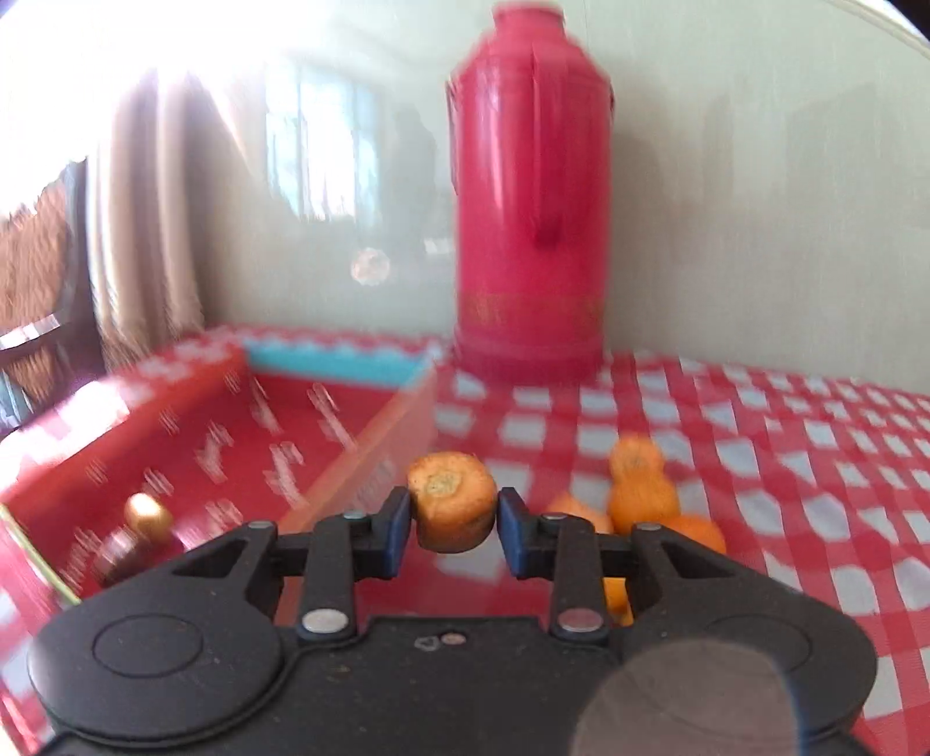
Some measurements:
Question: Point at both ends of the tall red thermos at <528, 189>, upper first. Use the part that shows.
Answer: <527, 3> and <519, 380>

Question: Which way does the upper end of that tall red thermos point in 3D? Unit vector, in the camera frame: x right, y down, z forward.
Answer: [0.00, -0.89, -0.46]

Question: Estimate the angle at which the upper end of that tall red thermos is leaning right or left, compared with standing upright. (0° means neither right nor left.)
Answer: 1 deg right

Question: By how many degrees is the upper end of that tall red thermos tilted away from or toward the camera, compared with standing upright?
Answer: 4 deg toward the camera

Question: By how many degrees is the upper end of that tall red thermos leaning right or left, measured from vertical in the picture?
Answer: 1 deg right

